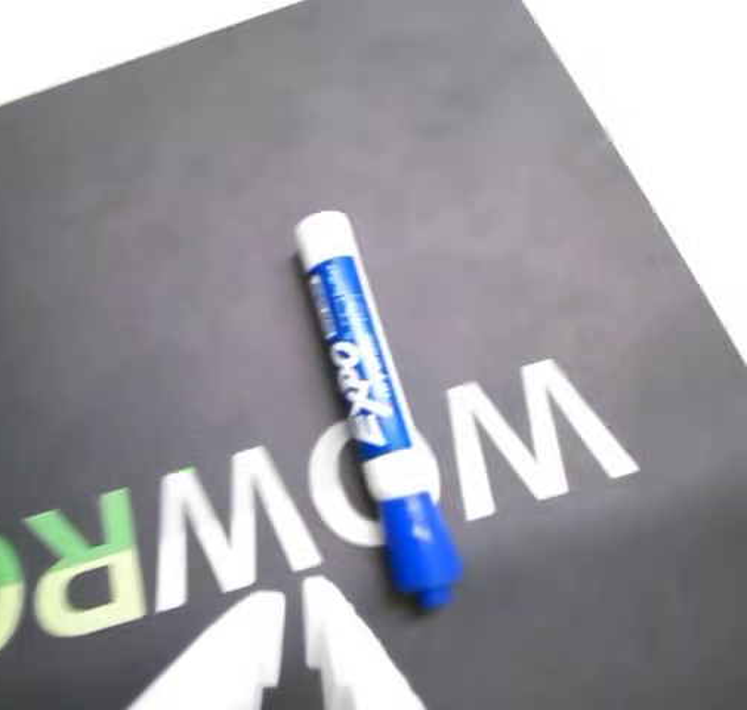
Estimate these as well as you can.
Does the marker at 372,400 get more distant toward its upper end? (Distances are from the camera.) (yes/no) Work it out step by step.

Ends: upper 314,214; lower 437,606
Axis, lower to upper (right, down, forward): x=-0.29, y=-0.91, z=0.28
Result: Yes.

